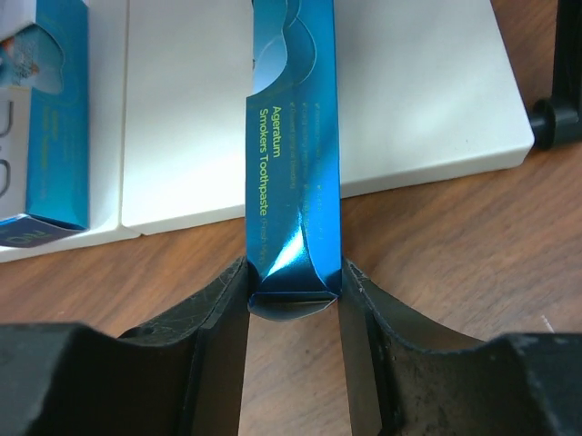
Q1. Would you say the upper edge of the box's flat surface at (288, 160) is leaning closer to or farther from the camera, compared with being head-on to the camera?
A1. farther

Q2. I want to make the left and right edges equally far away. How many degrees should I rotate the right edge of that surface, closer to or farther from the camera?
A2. turn it 9° farther from the camera

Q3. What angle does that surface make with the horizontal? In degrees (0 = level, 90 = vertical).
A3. 10°

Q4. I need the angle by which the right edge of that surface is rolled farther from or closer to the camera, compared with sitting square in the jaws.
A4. 7° closer

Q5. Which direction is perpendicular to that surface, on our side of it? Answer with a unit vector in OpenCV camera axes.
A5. (-0.14, -0.19, -0.97)

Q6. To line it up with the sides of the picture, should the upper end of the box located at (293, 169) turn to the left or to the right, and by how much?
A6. turn it 1° left

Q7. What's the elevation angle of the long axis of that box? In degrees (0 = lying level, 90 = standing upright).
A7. 3°

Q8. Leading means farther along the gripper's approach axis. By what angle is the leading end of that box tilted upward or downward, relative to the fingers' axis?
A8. 30° up

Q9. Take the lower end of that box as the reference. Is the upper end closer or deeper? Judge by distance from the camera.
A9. deeper

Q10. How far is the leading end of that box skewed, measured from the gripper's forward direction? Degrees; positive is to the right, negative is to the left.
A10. 0

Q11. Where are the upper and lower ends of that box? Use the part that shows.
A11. (294, 0) and (291, 319)

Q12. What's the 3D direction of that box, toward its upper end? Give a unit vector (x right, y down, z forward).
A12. (0.01, -0.98, 0.19)

